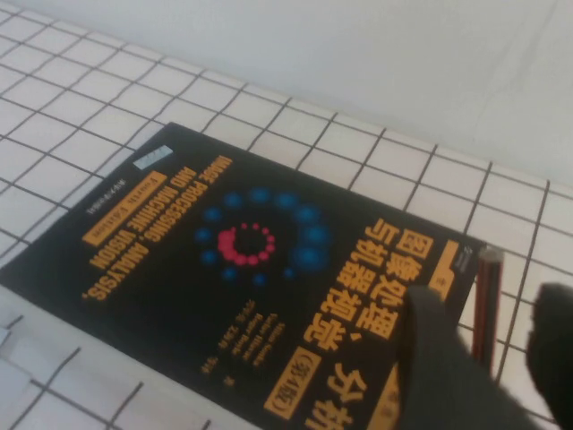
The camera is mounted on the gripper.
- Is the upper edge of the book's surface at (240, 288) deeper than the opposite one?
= Yes
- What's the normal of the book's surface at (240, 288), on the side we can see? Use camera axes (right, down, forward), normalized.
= [0.04, -0.68, -0.73]
